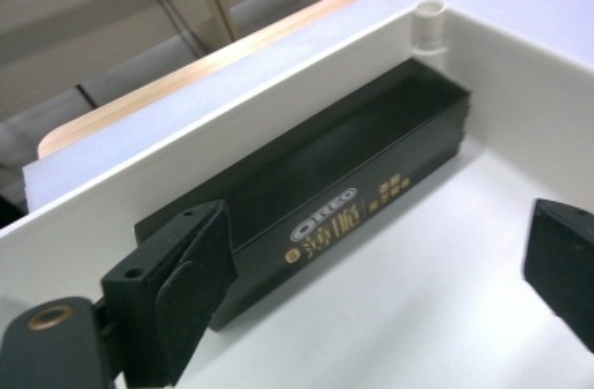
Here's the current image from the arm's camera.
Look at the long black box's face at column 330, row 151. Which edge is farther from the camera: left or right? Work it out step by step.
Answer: Normal (right, down, forward): x=-0.23, y=-0.56, z=-0.80
Result: the left edge
